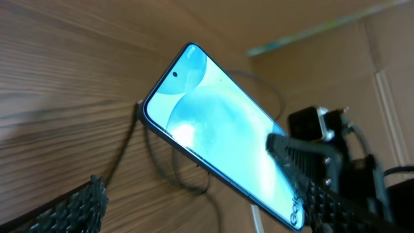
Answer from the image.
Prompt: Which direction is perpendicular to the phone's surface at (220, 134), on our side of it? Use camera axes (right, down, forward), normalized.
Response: (0.57, -0.25, -0.78)

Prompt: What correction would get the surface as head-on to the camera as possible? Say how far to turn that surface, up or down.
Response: turn it down by 14 degrees

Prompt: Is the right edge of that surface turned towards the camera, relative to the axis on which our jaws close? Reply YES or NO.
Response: NO

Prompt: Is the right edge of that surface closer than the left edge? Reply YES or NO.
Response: NO

